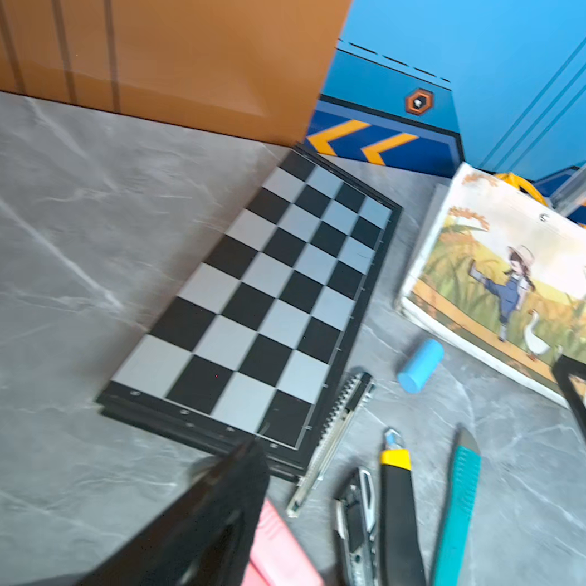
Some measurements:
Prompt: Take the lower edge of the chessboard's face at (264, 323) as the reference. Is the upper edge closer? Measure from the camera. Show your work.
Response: Normal (right, down, forward): x=0.24, y=-0.43, z=-0.87
Result: no

